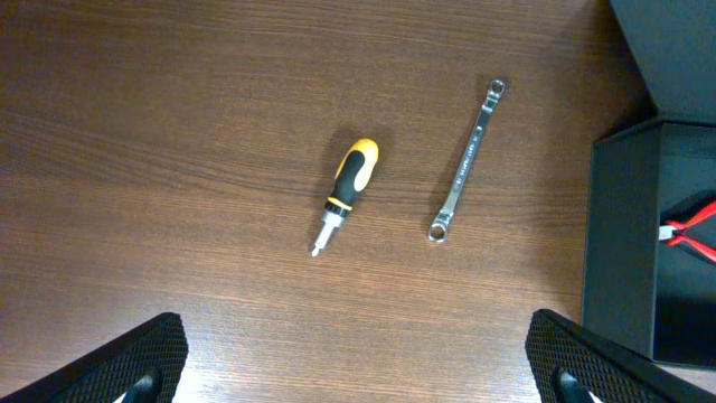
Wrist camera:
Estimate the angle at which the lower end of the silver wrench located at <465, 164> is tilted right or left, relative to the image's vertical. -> Left by 22 degrees
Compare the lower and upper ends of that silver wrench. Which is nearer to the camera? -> The lower end
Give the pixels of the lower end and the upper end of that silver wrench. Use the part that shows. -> <434, 241> and <498, 80>
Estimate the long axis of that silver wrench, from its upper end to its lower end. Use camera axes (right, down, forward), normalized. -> x=-0.39, y=0.92, z=-0.08
